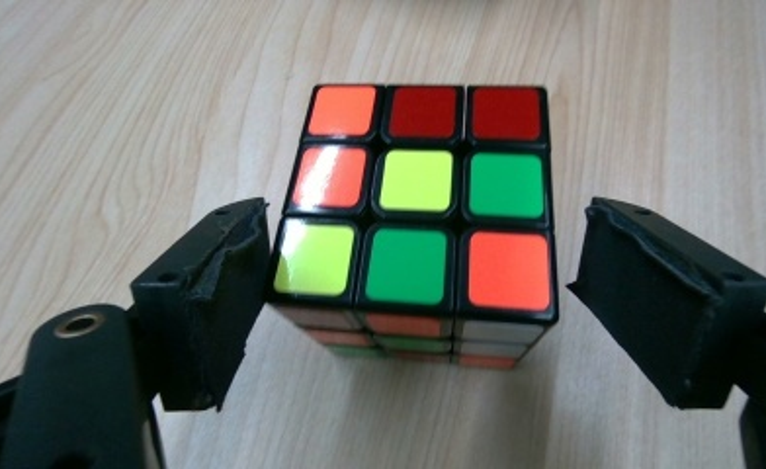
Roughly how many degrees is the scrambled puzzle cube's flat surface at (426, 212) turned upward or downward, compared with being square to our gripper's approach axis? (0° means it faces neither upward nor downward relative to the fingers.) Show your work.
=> Normal (right, down, forward): x=-0.17, y=-0.37, z=-0.91
Fingers: x=0.03, y=-0.30, z=0.95
Result: 40° up
